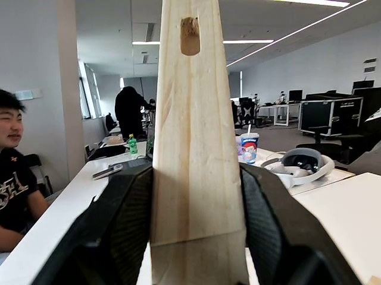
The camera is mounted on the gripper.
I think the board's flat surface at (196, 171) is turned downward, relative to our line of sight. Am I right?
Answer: No
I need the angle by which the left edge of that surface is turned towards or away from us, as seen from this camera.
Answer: 3 deg away
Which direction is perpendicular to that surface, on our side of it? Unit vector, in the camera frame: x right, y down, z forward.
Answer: [-0.08, -0.38, -0.92]
